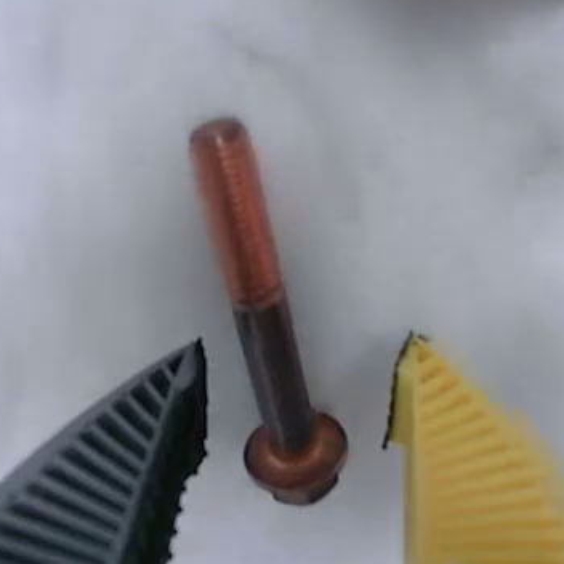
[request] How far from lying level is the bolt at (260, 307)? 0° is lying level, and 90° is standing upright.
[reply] 6°
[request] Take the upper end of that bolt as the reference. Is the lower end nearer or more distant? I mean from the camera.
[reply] more distant
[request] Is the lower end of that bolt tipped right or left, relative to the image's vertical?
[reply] right
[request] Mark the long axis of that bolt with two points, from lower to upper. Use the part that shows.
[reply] (308, 504) and (213, 119)
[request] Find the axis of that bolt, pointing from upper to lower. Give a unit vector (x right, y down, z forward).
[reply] [0.20, 0.87, 0.46]
